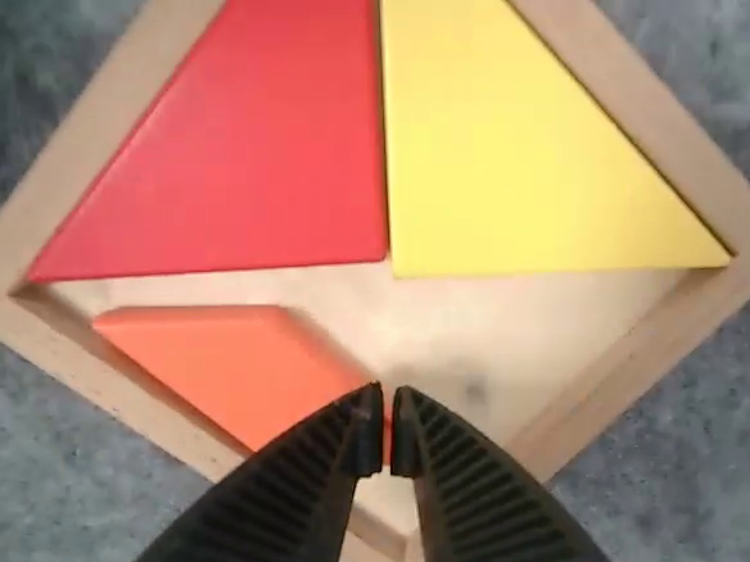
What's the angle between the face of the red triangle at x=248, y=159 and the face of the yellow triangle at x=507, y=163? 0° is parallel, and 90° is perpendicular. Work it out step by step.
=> Normal (right, down, forward): [-0.01, 0.28, -0.96]
Other normal: [0.00, 0.29, -0.96]
Result: 1°
